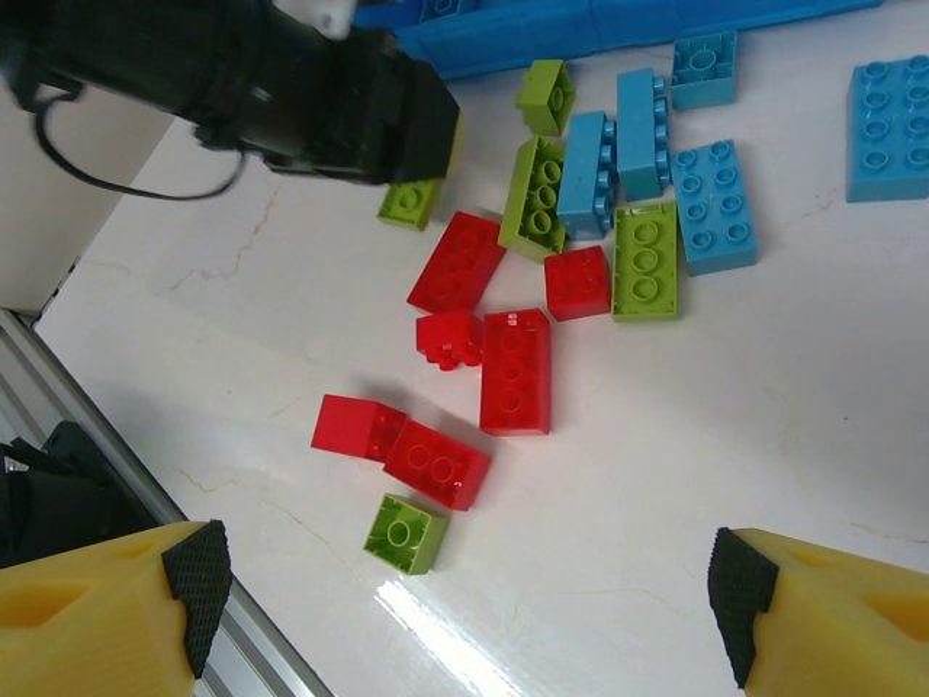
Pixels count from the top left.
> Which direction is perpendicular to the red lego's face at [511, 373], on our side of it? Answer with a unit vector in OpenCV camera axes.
(-0.42, -0.27, -0.86)
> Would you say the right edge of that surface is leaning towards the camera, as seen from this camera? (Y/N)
Y
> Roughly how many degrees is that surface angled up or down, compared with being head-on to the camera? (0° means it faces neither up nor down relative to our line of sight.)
14° up
